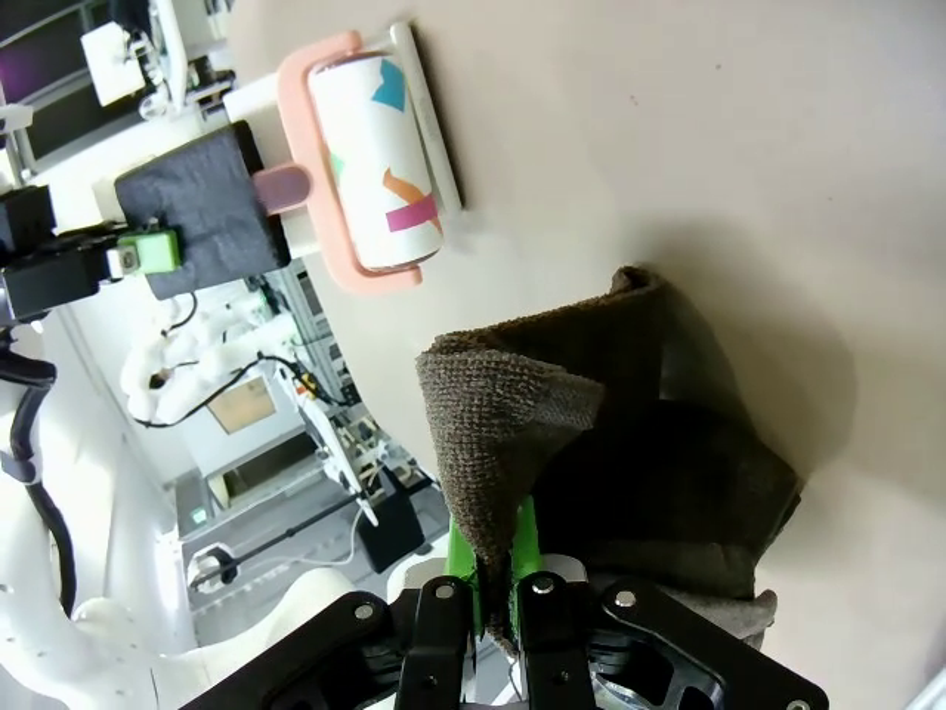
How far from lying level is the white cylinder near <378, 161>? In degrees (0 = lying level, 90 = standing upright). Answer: 4 degrees.
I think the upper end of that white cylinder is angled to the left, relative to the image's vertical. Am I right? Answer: Yes.
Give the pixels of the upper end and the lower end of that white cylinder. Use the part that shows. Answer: <354, 56> and <404, 266>
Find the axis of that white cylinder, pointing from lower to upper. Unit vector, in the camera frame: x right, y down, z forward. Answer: (-0.20, -0.90, -0.39)
